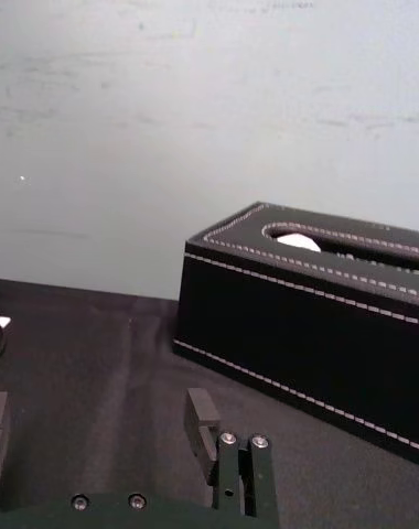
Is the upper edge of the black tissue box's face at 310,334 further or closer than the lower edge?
Closer.
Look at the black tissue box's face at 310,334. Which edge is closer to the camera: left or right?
Right.
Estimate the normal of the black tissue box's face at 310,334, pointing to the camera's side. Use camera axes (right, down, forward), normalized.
x=-0.43, y=0.35, z=-0.83
